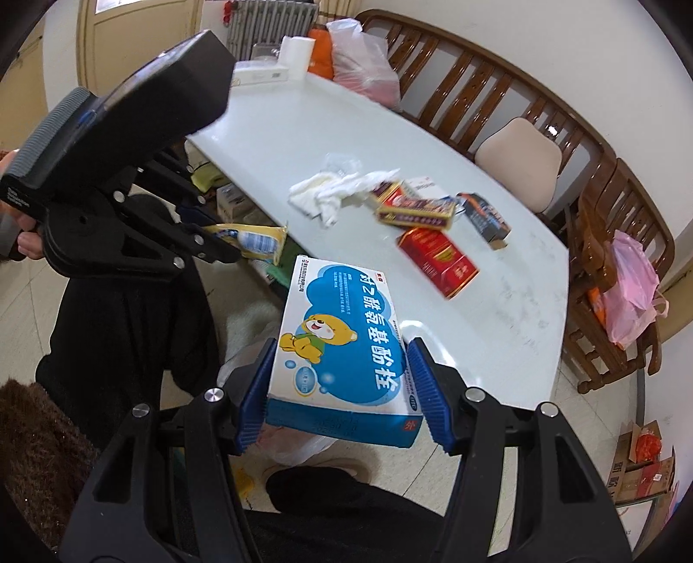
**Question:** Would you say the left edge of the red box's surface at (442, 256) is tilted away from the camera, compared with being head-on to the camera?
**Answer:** no

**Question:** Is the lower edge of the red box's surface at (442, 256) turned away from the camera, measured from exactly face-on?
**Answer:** no

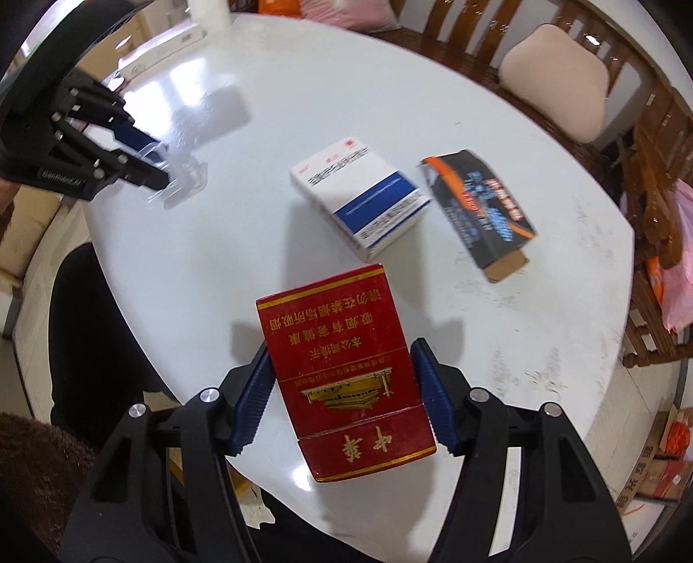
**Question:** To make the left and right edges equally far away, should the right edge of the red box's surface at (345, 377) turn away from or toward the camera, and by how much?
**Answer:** turn it 2 degrees away from the camera

